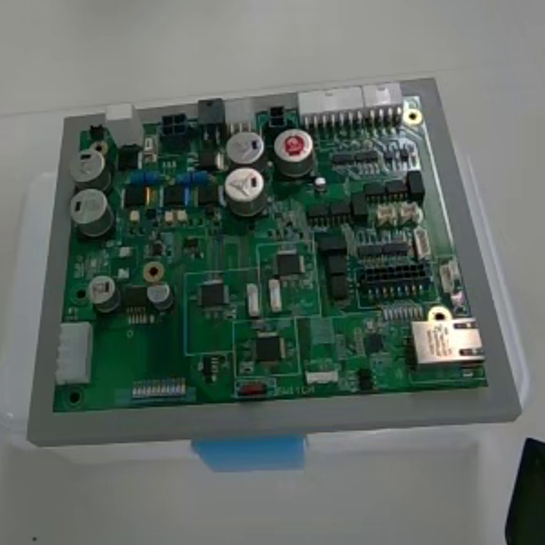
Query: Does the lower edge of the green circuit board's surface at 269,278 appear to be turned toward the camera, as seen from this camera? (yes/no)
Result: yes
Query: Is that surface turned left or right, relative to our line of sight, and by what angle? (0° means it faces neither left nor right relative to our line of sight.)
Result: left by 6 degrees
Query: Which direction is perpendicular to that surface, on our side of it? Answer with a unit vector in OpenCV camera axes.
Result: [-0.09, -0.38, -0.92]
